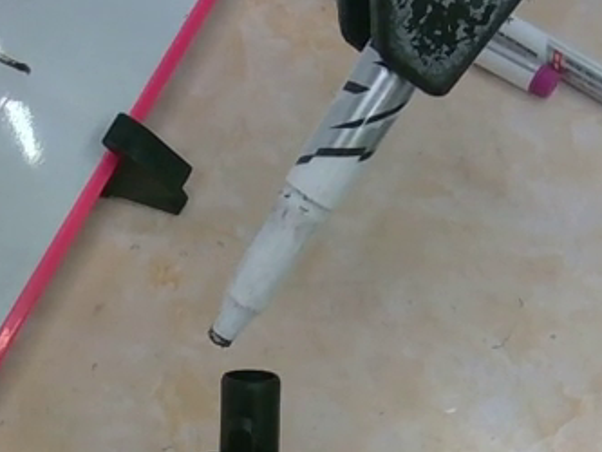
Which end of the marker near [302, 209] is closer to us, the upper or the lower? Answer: upper
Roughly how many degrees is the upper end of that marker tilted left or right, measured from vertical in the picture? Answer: 34° right
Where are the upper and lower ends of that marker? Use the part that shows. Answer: [398, 65] and [213, 342]
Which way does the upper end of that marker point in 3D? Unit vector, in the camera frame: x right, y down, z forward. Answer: x=0.55, y=-0.80, z=-0.24
